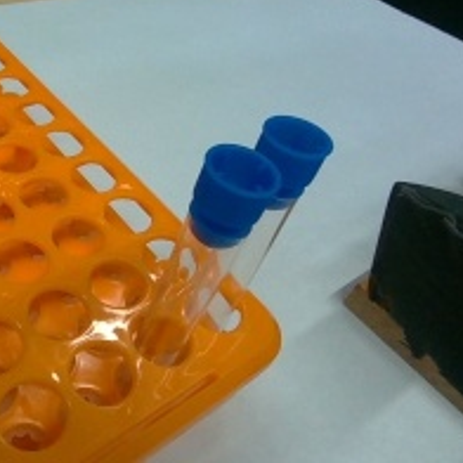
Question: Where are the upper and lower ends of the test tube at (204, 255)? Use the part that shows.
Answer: (254, 151) and (154, 361)

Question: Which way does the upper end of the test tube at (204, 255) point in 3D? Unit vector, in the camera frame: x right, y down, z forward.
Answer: [0.30, -0.60, -0.74]

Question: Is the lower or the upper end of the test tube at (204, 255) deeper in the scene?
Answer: lower

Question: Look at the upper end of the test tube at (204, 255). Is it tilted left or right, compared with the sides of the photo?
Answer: right

